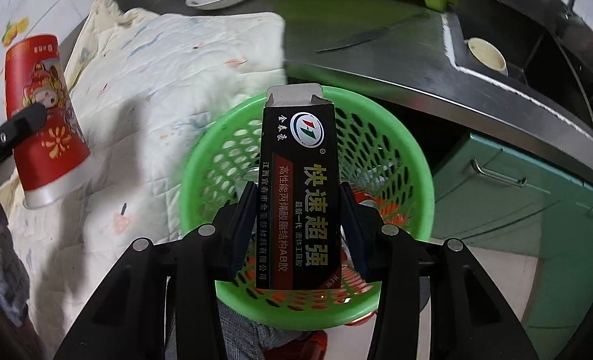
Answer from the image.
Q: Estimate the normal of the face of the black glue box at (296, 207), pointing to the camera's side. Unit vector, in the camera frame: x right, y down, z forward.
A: (-0.05, -0.31, -0.95)
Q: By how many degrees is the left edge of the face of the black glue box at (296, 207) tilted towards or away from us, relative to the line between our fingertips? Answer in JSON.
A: {"direction": "away", "degrees": 3}
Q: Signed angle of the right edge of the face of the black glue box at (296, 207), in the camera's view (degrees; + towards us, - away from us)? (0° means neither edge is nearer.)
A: 3
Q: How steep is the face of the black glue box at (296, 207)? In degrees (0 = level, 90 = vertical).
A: 4 degrees
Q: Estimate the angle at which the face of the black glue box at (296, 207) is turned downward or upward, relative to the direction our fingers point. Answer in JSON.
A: {"direction": "up", "degrees": 45}
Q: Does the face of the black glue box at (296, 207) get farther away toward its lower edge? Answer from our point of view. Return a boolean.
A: false
